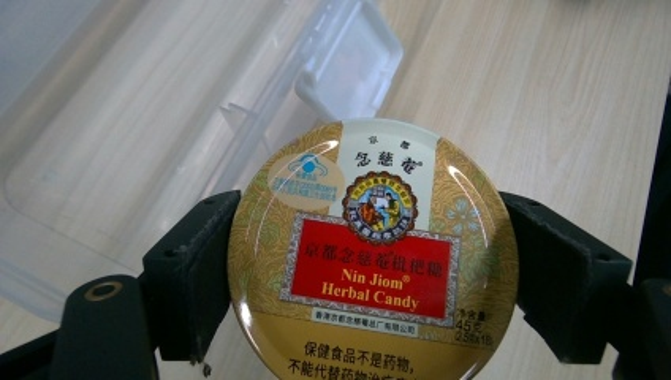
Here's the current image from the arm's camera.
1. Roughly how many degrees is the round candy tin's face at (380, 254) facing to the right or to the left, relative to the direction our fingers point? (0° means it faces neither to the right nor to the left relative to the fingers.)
to the left by 2 degrees
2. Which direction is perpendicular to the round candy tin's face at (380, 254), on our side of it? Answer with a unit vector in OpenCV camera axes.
(-0.03, -0.17, -0.98)
